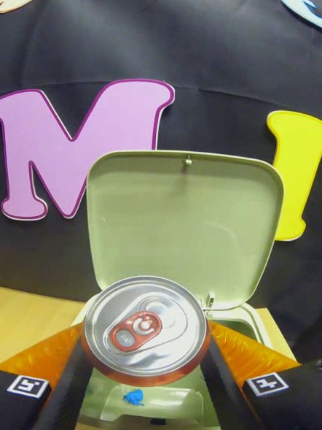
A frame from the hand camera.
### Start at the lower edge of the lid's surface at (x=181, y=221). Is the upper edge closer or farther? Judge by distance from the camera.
Closer.

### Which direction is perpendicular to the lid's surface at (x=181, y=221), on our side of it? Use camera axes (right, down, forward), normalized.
[-0.08, 0.35, -0.93]

